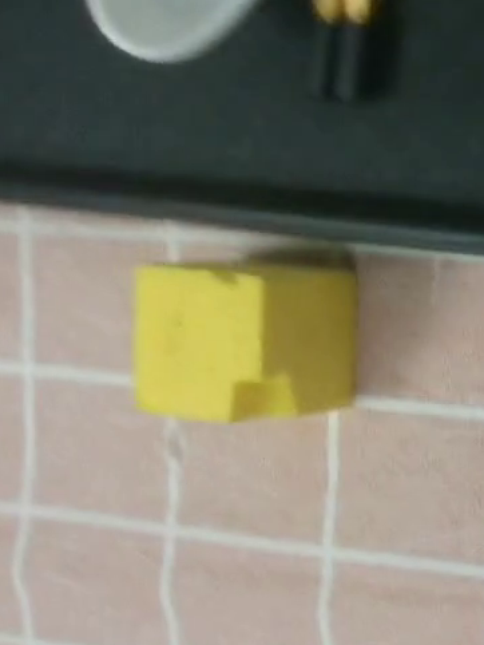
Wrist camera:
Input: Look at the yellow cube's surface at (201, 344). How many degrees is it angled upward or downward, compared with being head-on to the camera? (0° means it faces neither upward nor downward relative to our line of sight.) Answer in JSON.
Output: {"direction": "up", "degrees": 2}
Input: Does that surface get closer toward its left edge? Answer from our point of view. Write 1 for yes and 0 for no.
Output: 0
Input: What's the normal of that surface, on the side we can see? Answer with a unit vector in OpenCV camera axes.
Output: (-0.60, -0.05, -0.80)
